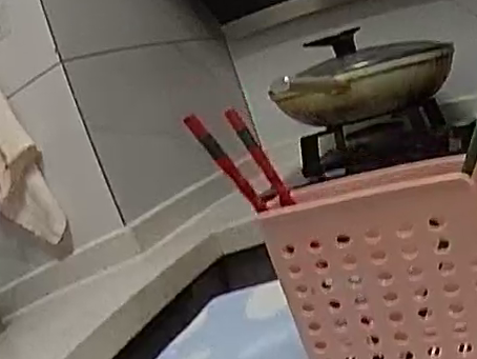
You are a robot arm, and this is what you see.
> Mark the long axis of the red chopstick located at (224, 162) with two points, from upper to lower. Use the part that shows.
(186, 115) and (262, 209)
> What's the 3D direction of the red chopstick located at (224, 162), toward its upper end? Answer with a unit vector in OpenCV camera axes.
x=-0.61, y=-0.79, z=0.10
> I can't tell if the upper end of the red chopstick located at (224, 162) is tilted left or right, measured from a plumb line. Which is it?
Left.
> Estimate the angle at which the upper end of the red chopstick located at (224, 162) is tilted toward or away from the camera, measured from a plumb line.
Away by 12°.
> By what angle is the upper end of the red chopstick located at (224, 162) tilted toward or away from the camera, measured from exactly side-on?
Away by 8°.
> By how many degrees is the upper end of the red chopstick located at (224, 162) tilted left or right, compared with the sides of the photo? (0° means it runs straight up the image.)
Left by 39°.
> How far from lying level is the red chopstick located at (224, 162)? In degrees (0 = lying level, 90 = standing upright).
69°.
